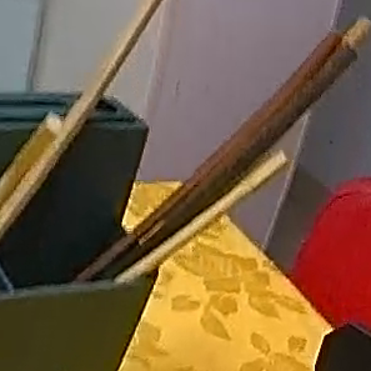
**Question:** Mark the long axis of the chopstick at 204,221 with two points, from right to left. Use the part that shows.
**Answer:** 285,154 and 119,284

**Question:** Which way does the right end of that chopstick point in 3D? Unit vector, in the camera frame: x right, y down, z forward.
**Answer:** [0.79, -0.59, -0.14]

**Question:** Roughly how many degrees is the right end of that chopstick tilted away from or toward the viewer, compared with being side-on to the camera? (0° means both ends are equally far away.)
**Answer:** 9° toward the viewer.

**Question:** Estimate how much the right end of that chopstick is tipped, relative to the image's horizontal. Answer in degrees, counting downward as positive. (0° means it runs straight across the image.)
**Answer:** -38

